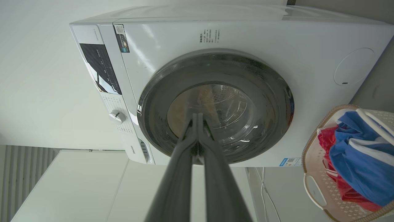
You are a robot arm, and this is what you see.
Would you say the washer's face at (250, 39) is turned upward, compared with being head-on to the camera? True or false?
False.
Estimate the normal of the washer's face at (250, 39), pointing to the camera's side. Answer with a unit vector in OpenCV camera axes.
(-0.02, 0.64, -0.77)
